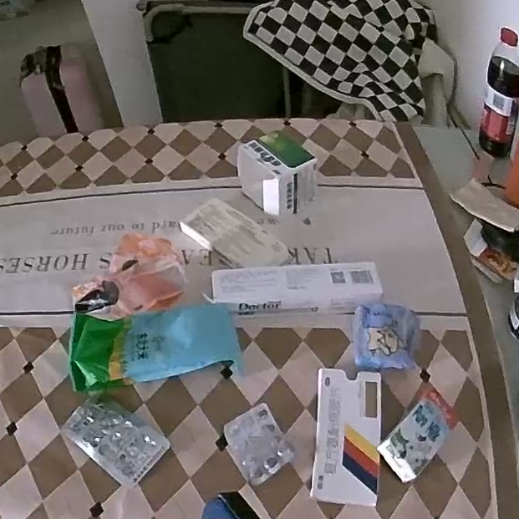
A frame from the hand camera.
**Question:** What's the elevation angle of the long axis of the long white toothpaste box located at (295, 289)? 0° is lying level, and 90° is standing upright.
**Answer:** 2 deg

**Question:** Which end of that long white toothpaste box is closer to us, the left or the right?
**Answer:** Left

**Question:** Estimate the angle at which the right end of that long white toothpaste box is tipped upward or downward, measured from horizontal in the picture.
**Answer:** 3 deg up

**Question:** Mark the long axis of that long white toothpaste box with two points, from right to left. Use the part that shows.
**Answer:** (382, 285) and (208, 293)

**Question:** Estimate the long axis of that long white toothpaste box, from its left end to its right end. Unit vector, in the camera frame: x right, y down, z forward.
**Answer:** (0.99, -0.07, 0.12)

